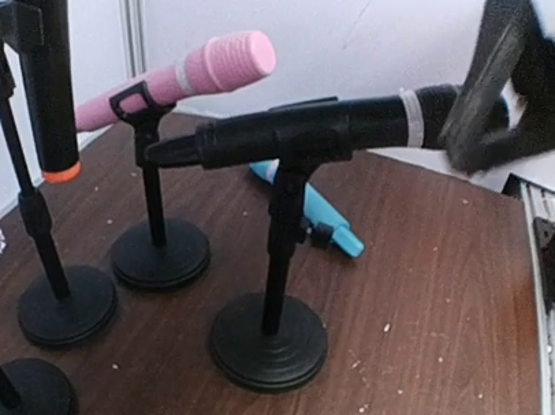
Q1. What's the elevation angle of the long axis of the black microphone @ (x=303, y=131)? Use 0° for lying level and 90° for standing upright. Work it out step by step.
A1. Ends: right (x=462, y=117); left (x=146, y=160)
Axis, left to right (right, down, forward): [0.99, -0.14, -0.10]
Up: [0.07, -0.81, -0.58]
Result: 14°

